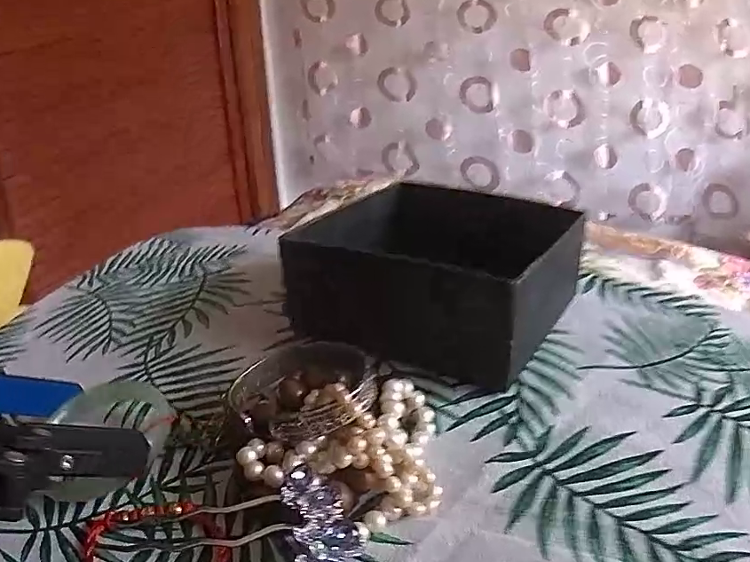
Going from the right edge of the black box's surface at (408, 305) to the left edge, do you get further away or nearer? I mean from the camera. Further away
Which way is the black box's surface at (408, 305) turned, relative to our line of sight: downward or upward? Downward
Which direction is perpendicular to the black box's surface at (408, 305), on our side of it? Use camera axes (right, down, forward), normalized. x=-0.55, y=0.38, z=-0.74
